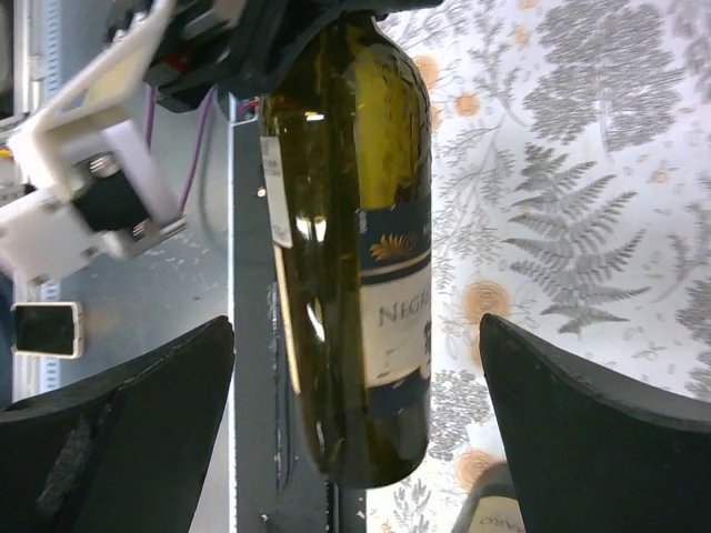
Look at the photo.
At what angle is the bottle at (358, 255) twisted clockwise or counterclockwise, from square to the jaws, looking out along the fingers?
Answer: CCW by 2°.
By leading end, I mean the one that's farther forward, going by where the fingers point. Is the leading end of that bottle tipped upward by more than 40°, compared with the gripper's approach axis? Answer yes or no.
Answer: Yes.
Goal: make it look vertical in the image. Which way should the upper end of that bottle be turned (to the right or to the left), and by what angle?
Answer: Turn it right by 3°.
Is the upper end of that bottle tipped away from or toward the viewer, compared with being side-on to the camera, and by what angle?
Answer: Toward by 21°.
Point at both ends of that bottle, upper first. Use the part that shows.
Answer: (346, 13) and (369, 488)
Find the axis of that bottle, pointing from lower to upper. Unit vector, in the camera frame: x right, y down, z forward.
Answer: x=-0.05, y=-0.95, z=-0.30
